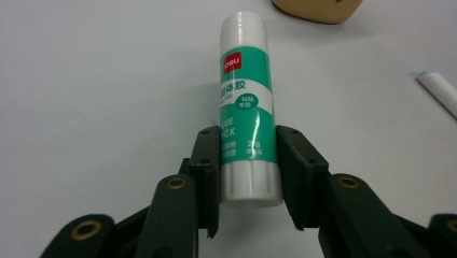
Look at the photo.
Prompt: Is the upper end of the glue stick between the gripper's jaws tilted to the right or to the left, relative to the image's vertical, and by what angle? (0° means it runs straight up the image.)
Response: 2° left

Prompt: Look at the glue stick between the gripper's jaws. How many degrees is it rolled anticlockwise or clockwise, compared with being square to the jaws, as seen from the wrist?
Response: 0°

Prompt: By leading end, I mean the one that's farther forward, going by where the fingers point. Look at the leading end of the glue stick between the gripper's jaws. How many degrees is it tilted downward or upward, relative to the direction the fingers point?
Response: 52° up

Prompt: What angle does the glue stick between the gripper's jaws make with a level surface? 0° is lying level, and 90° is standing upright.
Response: 9°

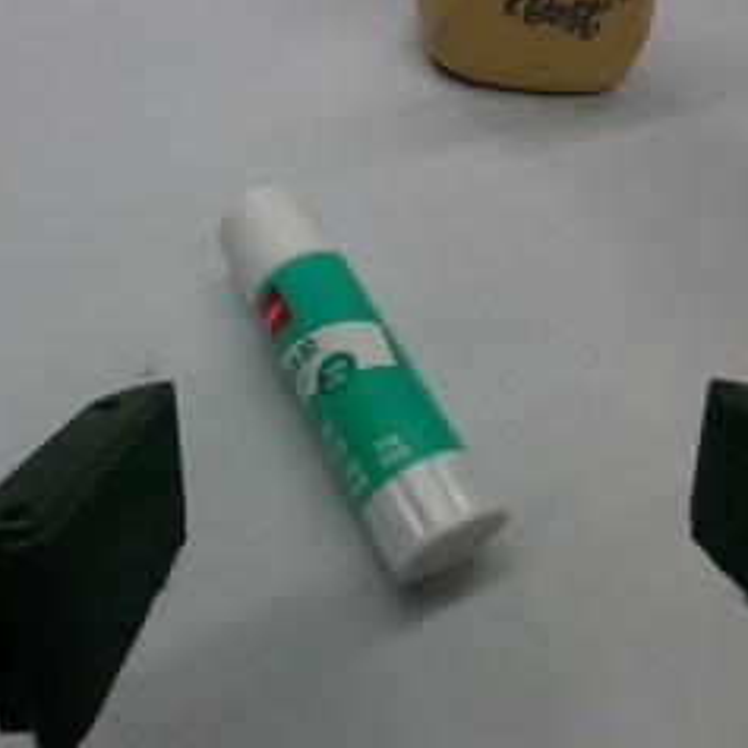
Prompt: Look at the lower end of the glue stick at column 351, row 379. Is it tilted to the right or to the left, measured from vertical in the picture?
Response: Right

